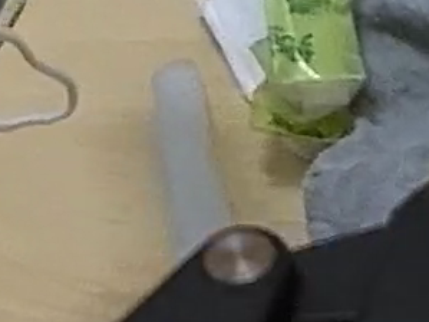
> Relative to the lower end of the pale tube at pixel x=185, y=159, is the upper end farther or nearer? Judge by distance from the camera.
farther
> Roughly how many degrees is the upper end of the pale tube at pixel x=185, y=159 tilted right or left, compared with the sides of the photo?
left by 9 deg
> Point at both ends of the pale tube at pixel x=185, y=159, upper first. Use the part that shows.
x=171, y=59 and x=204, y=257
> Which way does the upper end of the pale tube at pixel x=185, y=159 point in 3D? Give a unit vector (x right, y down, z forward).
[-0.11, -0.69, 0.71]
